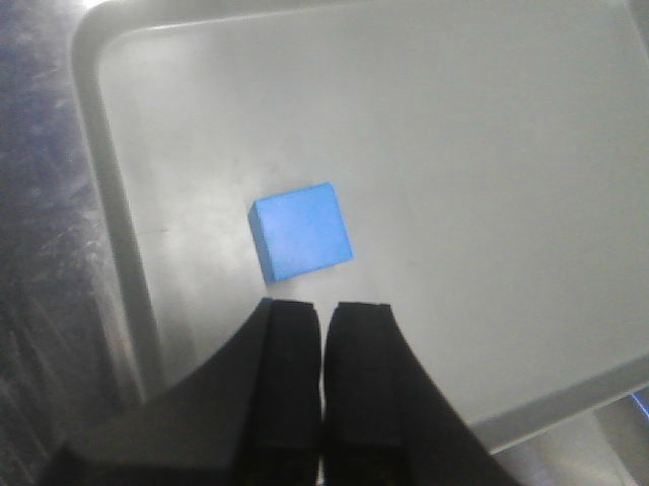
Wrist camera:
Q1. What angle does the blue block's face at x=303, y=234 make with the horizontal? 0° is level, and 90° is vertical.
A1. 1 degree.

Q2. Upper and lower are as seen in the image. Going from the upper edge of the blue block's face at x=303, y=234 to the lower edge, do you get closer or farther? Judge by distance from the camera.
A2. Closer.

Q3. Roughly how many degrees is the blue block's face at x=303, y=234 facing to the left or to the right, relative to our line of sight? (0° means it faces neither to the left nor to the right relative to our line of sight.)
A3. Right by 15 degrees.

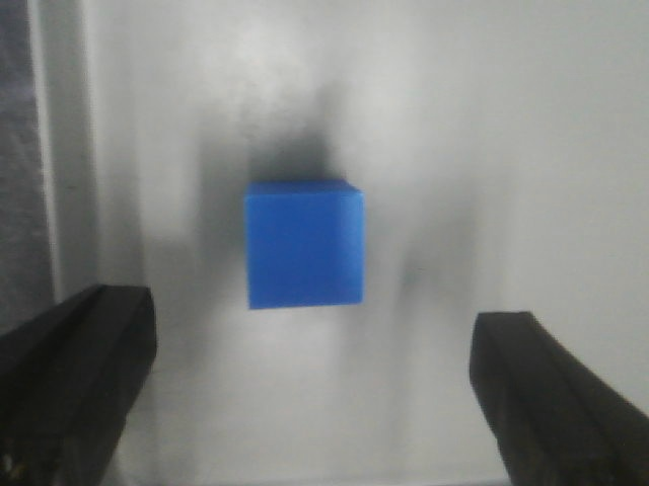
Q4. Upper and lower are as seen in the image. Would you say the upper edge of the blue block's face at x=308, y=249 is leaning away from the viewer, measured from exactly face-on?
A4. No.

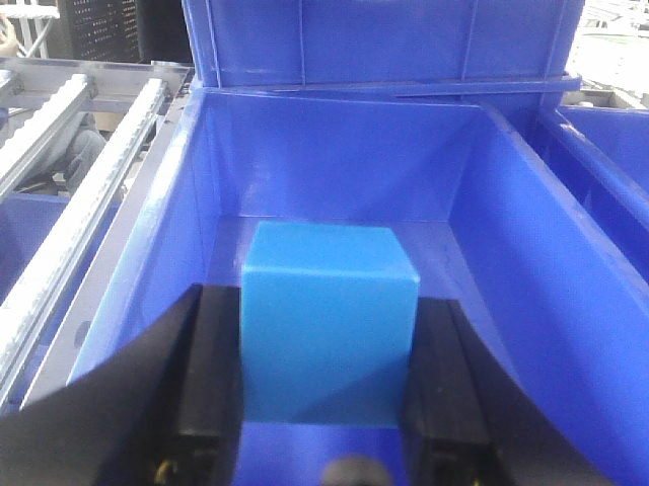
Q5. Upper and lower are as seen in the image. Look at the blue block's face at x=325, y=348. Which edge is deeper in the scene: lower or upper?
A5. Lower.

